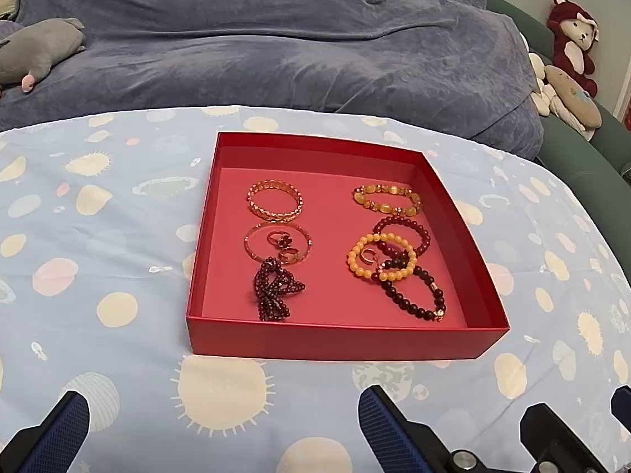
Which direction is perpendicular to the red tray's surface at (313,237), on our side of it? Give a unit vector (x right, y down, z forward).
(0.17, -0.71, -0.69)

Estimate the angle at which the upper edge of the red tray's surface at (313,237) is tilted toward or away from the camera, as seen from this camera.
46° away from the camera

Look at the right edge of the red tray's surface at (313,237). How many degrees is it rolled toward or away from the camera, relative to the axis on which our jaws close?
3° toward the camera

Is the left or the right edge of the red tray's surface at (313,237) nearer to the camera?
the left edge

